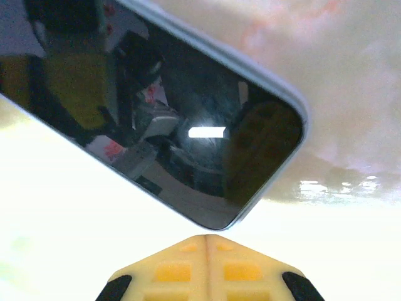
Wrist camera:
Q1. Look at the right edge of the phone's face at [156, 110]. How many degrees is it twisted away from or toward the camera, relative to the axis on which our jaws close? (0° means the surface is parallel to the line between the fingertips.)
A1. 16° toward

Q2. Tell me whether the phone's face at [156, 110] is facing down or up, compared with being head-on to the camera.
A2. Down

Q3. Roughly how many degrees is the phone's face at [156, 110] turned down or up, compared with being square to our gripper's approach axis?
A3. 3° up

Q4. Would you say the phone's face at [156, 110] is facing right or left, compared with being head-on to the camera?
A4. Left

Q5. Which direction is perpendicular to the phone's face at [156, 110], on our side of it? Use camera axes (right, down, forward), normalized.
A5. x=-0.29, y=0.36, z=-0.89

